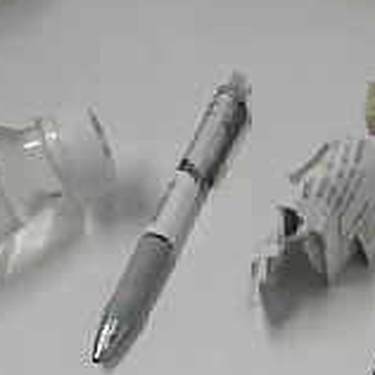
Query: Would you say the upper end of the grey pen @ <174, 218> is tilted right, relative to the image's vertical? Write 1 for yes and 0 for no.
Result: 1
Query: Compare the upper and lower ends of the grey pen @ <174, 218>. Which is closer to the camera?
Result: Lower.
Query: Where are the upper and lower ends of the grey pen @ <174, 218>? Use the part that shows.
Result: <246, 76> and <100, 364>
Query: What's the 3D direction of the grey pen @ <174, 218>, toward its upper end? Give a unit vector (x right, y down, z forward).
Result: x=0.36, y=-0.74, z=0.57
